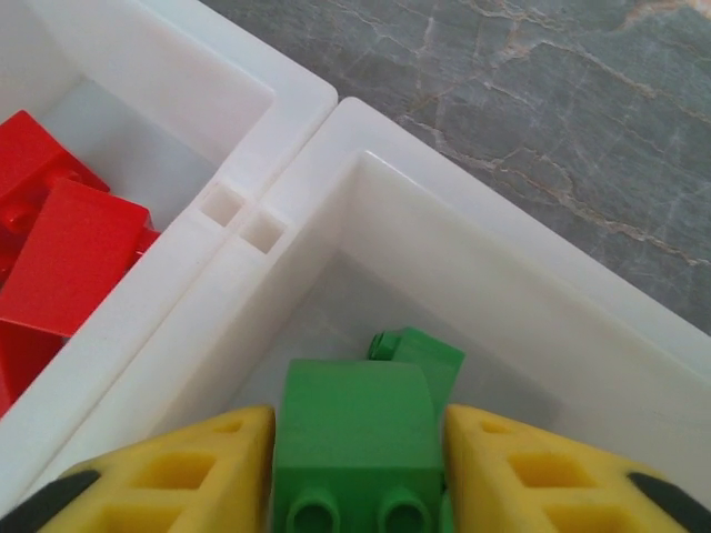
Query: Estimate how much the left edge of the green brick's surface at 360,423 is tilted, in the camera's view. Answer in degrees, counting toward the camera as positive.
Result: 3
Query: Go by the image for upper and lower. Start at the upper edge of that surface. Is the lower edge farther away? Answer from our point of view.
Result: Nope
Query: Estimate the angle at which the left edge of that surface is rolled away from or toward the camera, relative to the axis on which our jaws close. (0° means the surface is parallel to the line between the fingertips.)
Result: Toward the camera by 3 deg
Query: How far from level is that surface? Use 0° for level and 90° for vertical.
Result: 43 deg
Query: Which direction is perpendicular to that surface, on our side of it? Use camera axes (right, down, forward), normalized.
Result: (0.04, -0.83, -0.55)
